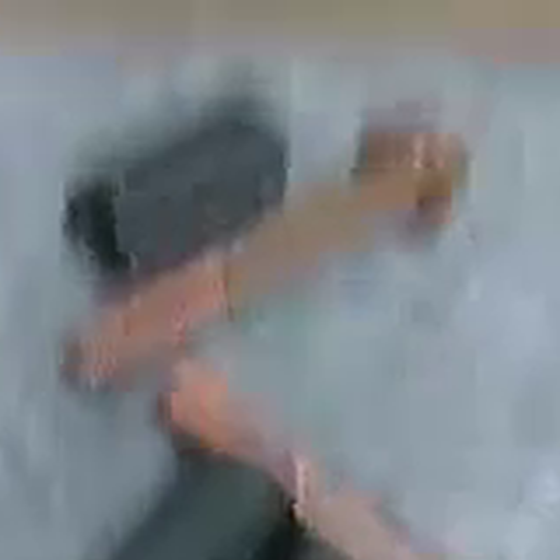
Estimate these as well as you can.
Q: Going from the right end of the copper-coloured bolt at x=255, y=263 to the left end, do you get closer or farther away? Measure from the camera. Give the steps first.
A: Ends: left x=66, y=372; right x=462, y=143
Axis, right to left (right, down, forward): (-0.76, 0.40, -0.51)
Result: closer
